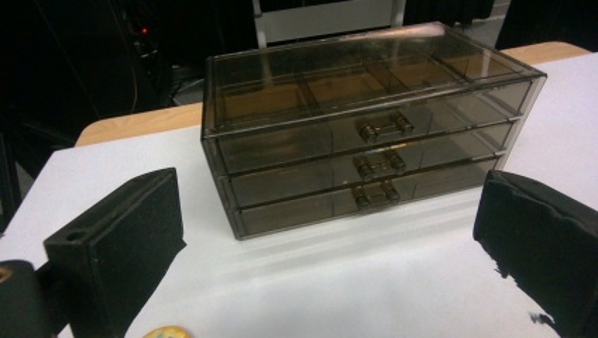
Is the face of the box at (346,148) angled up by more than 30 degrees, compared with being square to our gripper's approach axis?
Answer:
no
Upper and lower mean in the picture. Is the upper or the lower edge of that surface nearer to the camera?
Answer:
the upper edge
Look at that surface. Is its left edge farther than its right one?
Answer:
no
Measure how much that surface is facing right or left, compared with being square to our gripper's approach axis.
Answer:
13 degrees right
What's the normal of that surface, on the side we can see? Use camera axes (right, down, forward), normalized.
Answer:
(0.21, 0.62, -0.76)
